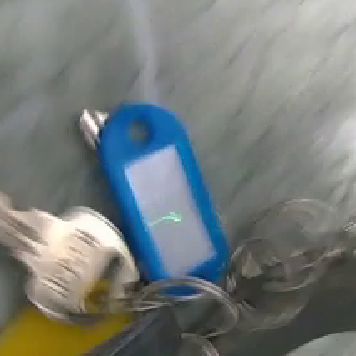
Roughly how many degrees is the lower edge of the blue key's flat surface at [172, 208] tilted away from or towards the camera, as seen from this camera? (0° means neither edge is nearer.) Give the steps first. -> Normal (right, down, forward): x=0.43, y=0.02, z=-0.90
Result: 4 degrees away from the camera
